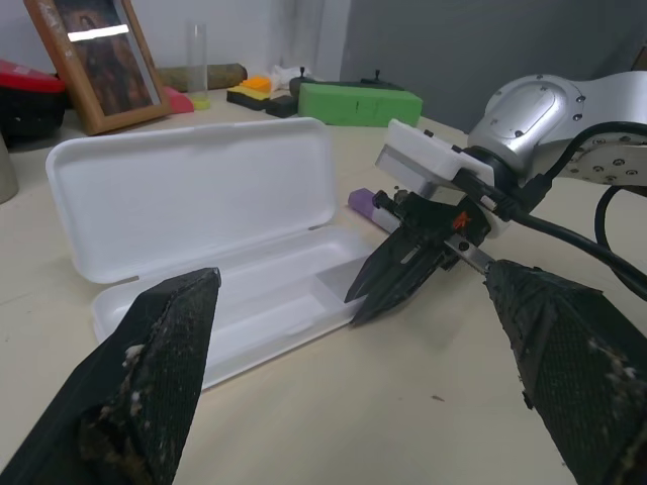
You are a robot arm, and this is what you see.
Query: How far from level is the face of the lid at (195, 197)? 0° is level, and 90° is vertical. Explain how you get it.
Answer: Normal (right, down, forward): x=0.63, y=0.24, z=-0.74
Up: x=0.11, y=-0.82, z=-0.56
Result: 74°
